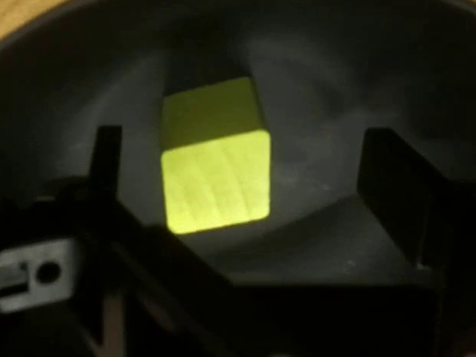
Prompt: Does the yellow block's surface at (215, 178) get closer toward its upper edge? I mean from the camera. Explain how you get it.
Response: Normal (right, down, forward): (0.20, 0.43, -0.88)
Result: Yes

